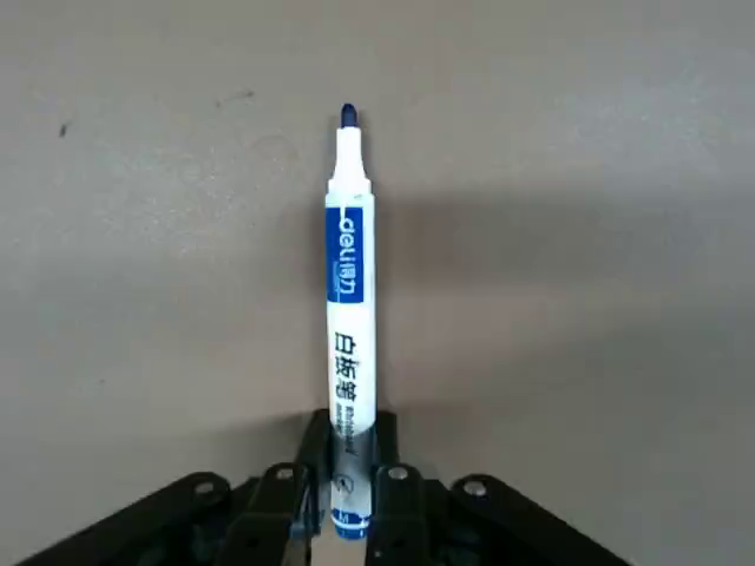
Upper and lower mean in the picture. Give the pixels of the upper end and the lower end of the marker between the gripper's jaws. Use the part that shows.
347,104 and 355,539
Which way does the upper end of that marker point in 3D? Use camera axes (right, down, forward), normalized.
x=-0.01, y=-0.99, z=-0.11
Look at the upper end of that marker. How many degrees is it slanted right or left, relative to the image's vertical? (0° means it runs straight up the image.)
1 deg left.
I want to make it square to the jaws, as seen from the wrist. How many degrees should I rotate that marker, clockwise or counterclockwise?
0 deg.
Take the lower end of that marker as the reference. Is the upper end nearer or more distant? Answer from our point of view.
Nearer.
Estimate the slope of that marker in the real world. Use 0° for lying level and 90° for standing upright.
1 deg.
